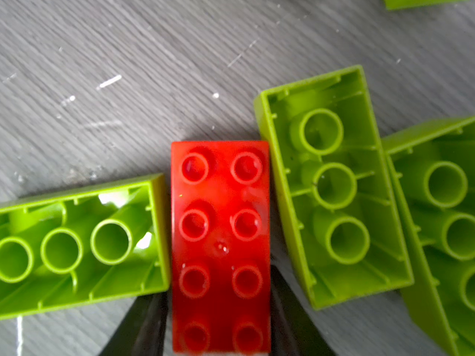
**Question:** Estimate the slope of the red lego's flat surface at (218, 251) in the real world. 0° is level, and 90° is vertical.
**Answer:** 2°

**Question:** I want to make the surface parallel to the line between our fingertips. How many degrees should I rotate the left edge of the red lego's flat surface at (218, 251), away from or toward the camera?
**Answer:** turn it 1° toward the camera

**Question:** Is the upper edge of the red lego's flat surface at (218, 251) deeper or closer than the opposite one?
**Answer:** closer

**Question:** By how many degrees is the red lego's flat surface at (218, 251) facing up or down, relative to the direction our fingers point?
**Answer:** 29° up

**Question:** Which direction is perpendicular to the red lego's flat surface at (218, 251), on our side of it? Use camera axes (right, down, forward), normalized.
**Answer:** x=0.07, y=0.12, z=-0.99

